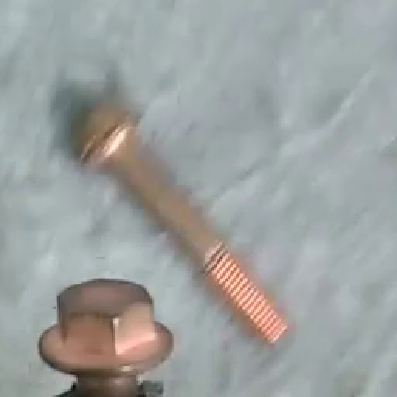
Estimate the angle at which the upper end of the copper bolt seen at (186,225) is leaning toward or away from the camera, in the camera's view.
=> Toward by 2°
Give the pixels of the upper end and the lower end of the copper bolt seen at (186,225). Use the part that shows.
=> (89,112) and (281,336)
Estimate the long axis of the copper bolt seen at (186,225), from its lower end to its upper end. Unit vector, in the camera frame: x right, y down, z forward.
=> [-0.65, -0.76, -0.01]
